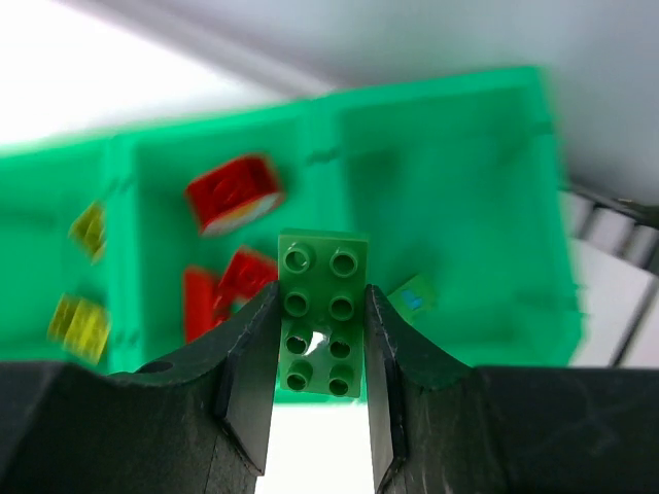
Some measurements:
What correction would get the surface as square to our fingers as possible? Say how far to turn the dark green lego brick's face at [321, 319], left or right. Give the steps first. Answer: Normal (right, down, forward): (-0.13, 0.18, -0.98)
Fingers: (0.02, -0.77, 0.64)
Result: turn it 7° right
